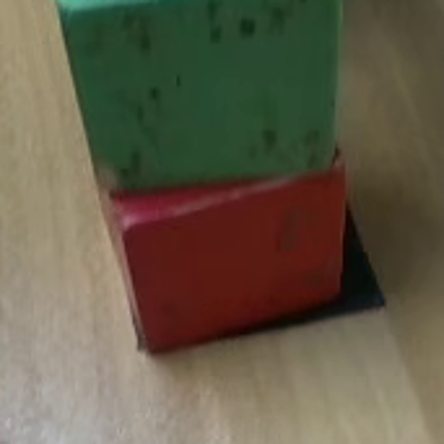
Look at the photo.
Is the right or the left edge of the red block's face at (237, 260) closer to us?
left
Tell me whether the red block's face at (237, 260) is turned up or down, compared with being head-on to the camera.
down
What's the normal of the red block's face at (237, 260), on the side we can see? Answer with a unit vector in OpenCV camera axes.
(0.30, 0.69, -0.66)
